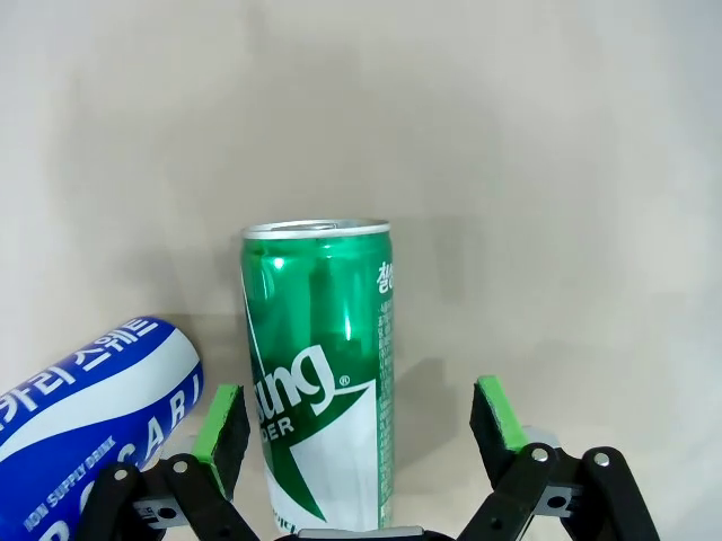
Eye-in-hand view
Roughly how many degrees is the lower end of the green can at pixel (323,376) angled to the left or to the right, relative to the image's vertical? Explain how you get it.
Ends: lower (334,533); upper (316,220)
Result: to the right by 3 degrees
